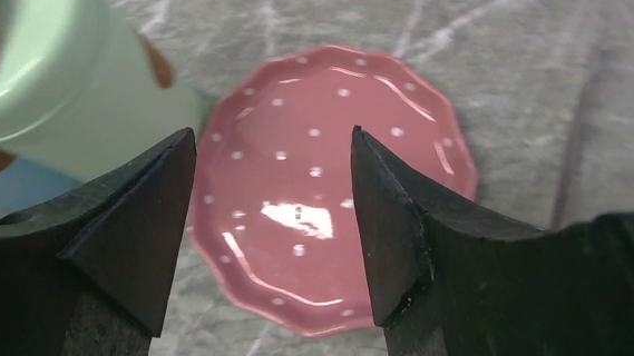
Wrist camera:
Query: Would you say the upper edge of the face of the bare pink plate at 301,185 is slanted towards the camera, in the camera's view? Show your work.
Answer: Normal (right, down, forward): x=-0.20, y=-0.26, z=-0.95
Result: no
